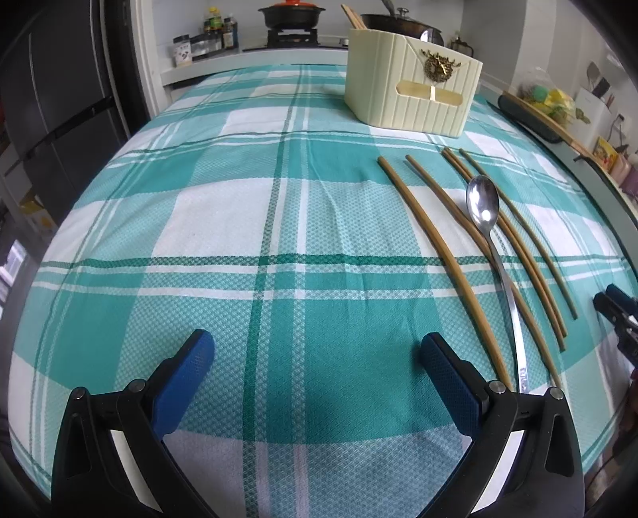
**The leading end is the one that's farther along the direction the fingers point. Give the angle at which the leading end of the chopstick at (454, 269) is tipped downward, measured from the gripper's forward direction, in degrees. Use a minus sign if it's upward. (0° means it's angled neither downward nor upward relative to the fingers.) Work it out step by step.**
Ends: upper (378, 157); lower (508, 391)
Axis, lower to upper (right, down, forward): x=-0.22, y=-0.78, z=0.58
Fingers: x=-0.02, y=-0.25, z=0.97
Result: -39

